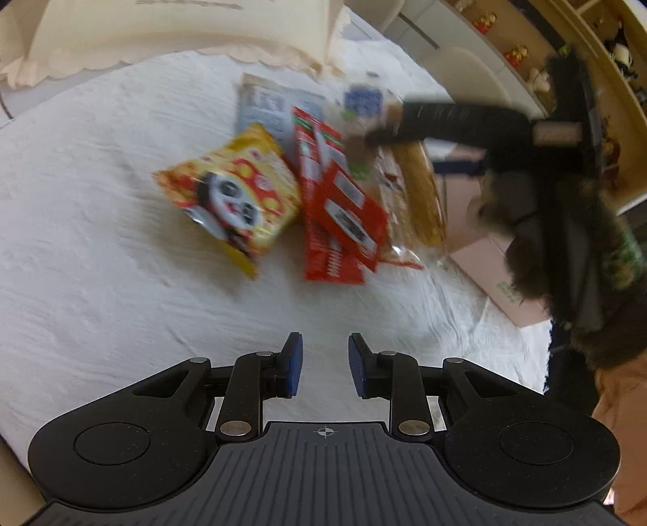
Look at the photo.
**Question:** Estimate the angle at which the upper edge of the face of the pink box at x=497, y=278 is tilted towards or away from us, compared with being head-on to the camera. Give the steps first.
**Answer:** Normal (right, down, forward): (-0.28, 0.74, -0.61)
Result: towards by 51 degrees

